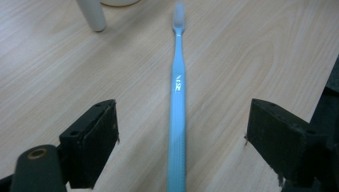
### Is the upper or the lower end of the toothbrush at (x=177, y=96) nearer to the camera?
lower

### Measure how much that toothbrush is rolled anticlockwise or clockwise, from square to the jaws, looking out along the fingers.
3 degrees clockwise

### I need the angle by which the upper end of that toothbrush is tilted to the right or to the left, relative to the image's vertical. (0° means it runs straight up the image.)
1 degree right

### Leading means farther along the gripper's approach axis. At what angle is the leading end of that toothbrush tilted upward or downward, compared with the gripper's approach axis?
47 degrees up

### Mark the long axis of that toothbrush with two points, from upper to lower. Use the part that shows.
(x=179, y=2) and (x=176, y=191)

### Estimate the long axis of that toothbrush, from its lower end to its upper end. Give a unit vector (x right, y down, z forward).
x=0.04, y=-0.90, z=0.43

